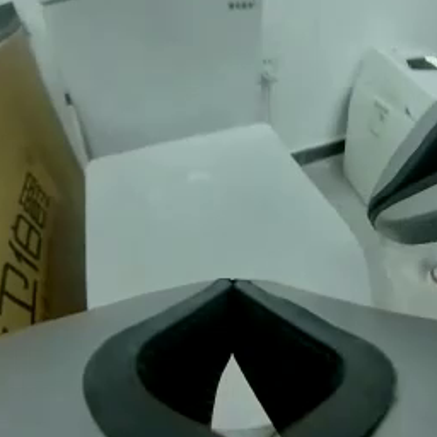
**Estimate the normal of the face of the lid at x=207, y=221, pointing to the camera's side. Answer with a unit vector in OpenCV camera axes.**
x=-0.02, y=-0.51, z=-0.86

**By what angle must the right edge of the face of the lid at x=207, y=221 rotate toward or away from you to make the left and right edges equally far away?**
Turn it 4° away from me.

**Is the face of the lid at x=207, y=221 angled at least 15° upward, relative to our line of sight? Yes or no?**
Yes.

